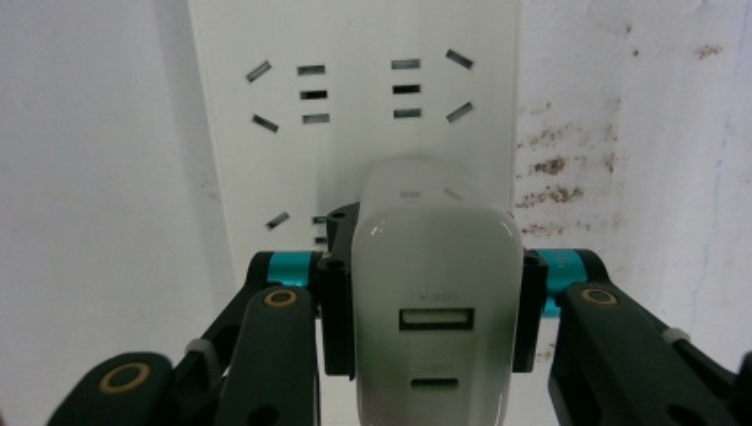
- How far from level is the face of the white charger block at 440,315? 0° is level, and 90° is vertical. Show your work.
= Normal (right, down, forward): [0.00, 0.31, -0.95]
Up: [-0.02, 0.28, -0.96]
Result: 2°
